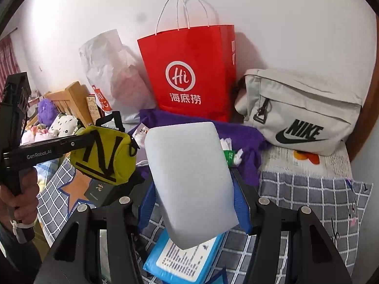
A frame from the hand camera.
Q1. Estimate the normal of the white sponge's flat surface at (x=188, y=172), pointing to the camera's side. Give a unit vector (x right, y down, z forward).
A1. [0.18, -0.36, -0.92]

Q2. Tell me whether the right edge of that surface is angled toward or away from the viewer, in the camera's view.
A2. away from the viewer

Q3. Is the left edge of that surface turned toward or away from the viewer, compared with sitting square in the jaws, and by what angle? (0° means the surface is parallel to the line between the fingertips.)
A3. 12° toward the viewer

